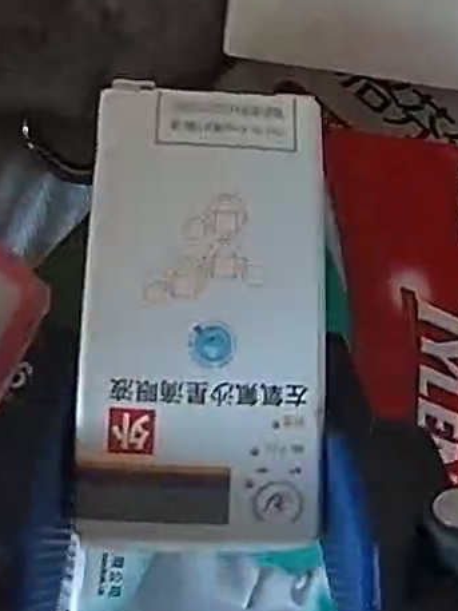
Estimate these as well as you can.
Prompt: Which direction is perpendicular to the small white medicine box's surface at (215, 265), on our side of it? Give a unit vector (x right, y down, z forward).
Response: (0.12, -0.24, -0.96)

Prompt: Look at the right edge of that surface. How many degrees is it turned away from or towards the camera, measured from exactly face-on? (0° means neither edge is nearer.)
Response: 6 deg away

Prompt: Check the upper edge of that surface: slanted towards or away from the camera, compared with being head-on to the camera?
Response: away

